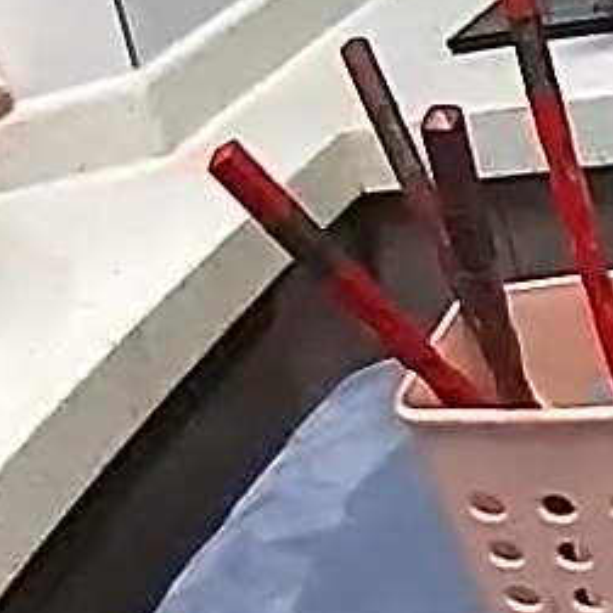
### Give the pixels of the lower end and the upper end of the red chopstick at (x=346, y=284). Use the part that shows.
(x=481, y=417) and (x=215, y=149)

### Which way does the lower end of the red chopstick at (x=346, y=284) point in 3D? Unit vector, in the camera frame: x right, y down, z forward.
[0.66, 0.61, 0.43]

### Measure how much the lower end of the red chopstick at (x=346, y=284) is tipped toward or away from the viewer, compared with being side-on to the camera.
Away from the viewer by 27 degrees.

